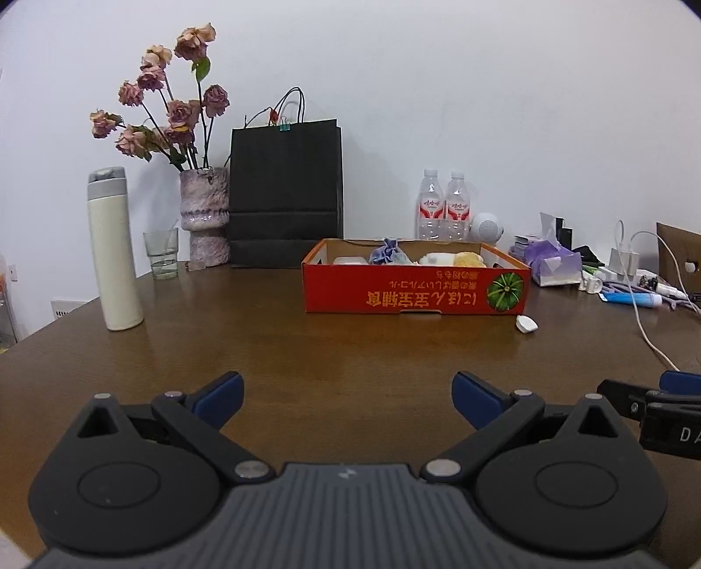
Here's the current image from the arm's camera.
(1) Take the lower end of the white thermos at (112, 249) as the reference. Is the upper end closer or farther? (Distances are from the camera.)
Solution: Closer.
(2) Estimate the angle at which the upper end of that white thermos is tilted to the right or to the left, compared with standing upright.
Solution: 1 degree right.
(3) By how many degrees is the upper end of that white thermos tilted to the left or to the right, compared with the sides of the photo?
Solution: 6 degrees left.
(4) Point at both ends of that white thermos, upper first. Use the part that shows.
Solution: (108, 167) and (126, 330)
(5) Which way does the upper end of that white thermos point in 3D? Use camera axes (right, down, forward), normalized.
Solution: (0.03, -0.96, -0.29)
